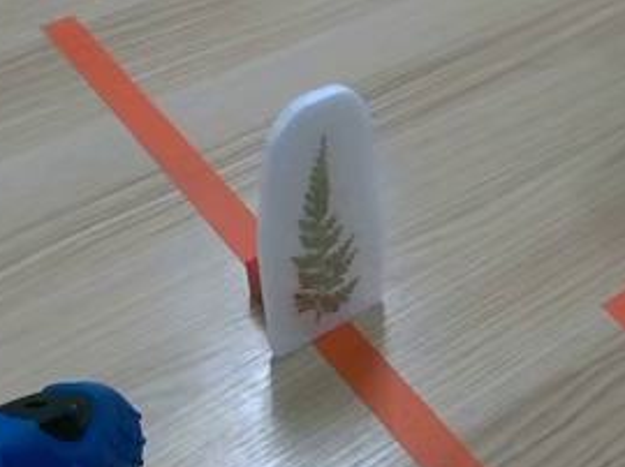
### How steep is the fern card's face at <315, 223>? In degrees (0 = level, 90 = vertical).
85°

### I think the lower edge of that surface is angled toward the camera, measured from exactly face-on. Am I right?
No

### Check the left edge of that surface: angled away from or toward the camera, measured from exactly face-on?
Toward

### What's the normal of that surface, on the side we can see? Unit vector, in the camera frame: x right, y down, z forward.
[0.53, 0.54, -0.65]

